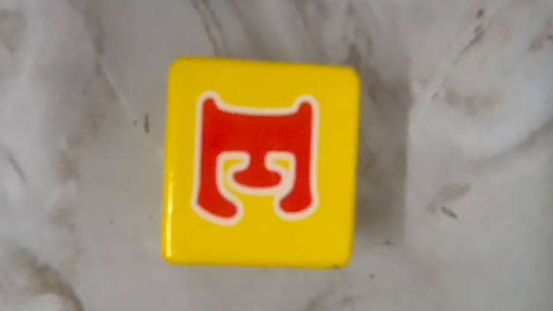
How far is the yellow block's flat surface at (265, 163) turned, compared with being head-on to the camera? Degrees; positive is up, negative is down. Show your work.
Normal (right, down, forward): [0.13, -0.02, -0.99]
Result: 0
